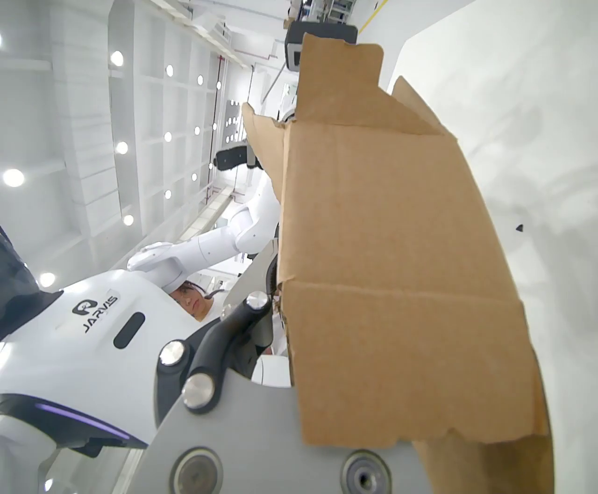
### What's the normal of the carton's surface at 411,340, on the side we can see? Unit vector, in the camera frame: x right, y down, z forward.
[0.04, -0.35, -0.93]

